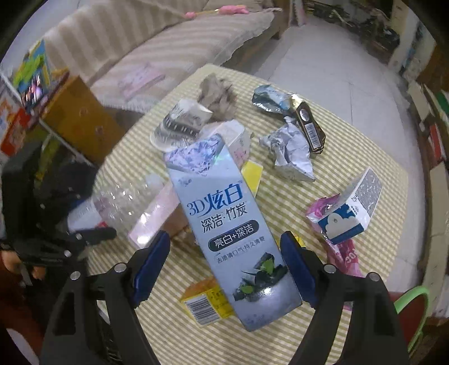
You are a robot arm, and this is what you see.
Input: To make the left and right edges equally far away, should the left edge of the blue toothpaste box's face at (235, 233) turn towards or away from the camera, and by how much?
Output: Turn it 8° away from the camera.
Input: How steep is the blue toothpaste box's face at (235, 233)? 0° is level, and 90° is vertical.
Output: 13°.
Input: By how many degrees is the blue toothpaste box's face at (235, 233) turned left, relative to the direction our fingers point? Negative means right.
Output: -4
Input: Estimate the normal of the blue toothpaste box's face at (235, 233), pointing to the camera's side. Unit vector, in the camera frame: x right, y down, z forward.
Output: [0.07, -0.22, -0.97]
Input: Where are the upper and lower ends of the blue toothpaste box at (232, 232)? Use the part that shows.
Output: (191, 141) and (273, 321)
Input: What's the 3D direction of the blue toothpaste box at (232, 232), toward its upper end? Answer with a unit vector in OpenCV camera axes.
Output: [-0.41, -0.89, 0.18]
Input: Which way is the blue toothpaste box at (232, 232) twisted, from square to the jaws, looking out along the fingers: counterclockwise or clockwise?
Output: Counterclockwise.
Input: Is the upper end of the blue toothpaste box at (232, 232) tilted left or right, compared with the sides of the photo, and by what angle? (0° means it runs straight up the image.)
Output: 25° left.
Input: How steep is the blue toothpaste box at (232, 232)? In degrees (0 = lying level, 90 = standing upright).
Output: 12°.
